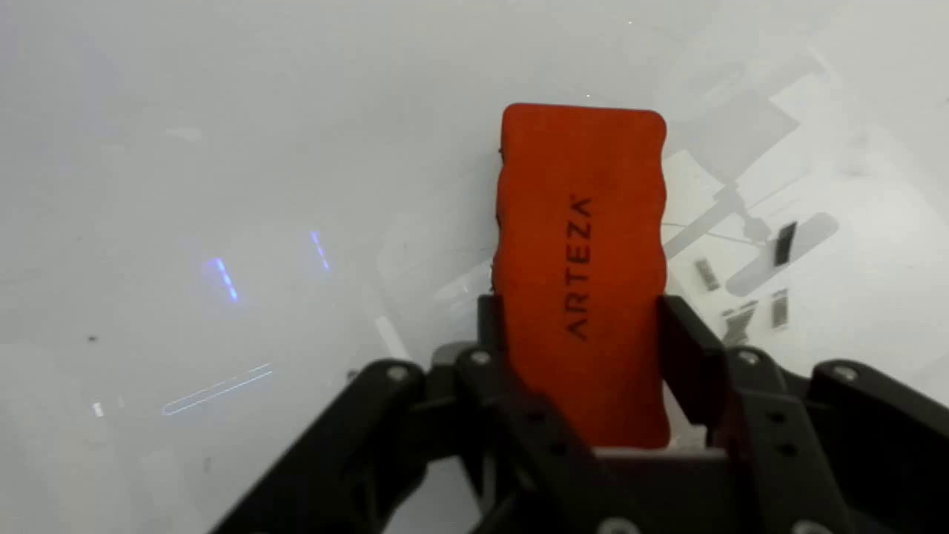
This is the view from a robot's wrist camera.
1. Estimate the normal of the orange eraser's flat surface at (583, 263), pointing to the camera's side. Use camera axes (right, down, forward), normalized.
[0.03, -0.20, -0.98]
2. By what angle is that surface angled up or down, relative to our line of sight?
12° up
